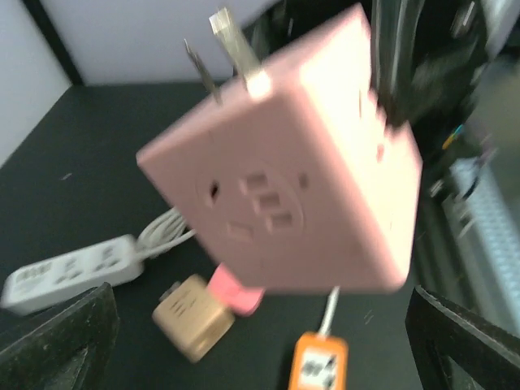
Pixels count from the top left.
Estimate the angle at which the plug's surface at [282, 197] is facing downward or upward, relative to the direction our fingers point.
Down by 15 deg
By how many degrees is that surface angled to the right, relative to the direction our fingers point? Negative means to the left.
-24
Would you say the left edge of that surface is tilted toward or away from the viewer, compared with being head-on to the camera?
Away
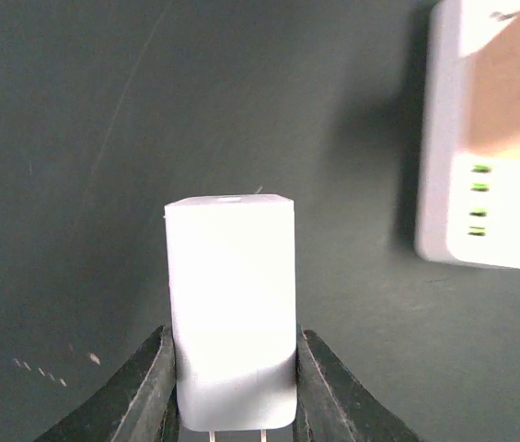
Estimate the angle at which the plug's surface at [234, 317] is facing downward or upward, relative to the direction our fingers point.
Up by 22 deg
